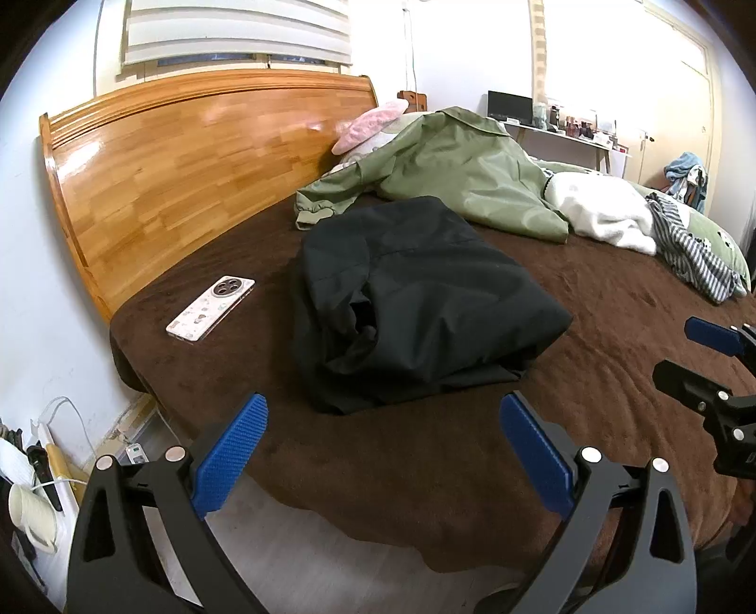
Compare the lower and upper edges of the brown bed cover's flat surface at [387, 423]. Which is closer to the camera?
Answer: Lower
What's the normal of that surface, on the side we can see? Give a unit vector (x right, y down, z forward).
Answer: (-0.01, -0.79, -0.61)
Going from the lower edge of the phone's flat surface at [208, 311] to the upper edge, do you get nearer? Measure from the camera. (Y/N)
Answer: N
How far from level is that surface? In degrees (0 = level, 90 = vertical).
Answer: 2 degrees
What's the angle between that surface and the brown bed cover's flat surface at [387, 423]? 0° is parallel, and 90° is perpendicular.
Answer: 2 degrees
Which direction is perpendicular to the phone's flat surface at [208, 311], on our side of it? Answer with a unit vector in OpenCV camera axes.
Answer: (0.02, -0.80, -0.60)
